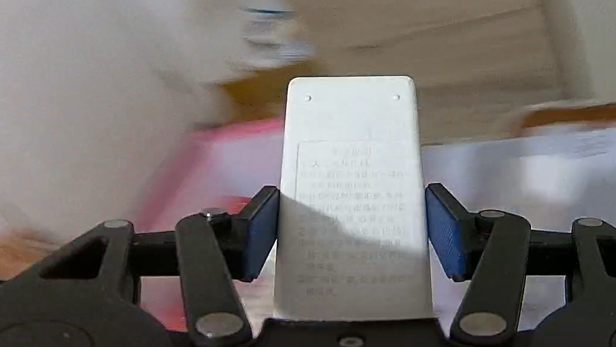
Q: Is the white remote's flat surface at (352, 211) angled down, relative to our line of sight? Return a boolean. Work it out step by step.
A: Normal (right, down, forward): [-0.13, -0.34, -0.93]
Result: false
